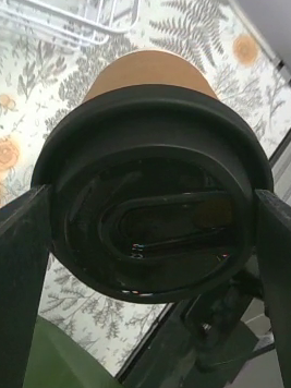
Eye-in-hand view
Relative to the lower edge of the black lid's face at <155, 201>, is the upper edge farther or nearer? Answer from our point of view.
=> Nearer
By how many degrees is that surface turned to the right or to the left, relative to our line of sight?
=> Right by 3°
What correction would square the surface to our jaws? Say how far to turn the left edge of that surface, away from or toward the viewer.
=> Turn it away from the viewer by 3°
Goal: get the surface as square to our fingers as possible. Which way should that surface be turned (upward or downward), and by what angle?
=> Turn it down by 23°
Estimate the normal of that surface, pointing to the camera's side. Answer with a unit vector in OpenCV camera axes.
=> (0.02, 0.56, -0.83)
